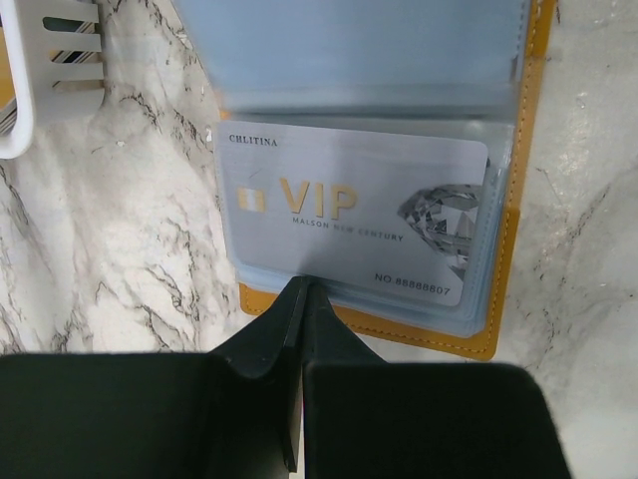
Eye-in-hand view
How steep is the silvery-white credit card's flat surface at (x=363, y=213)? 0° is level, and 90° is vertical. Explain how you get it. Normal (right, down, forward): (-0.38, 0.41, -0.83)
Up: (-0.33, 0.36, -0.87)
Result: 5°
